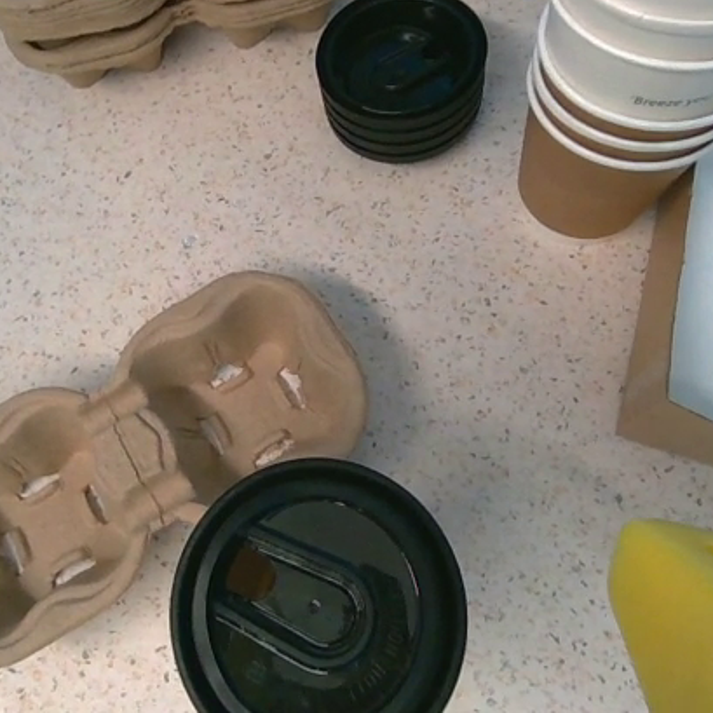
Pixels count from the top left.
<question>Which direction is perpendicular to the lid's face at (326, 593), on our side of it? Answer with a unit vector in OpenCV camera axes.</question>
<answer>x=0.04, y=-0.31, z=-0.95</answer>
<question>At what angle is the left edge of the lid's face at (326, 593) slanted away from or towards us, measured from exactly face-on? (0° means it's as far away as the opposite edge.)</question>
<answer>0°</answer>
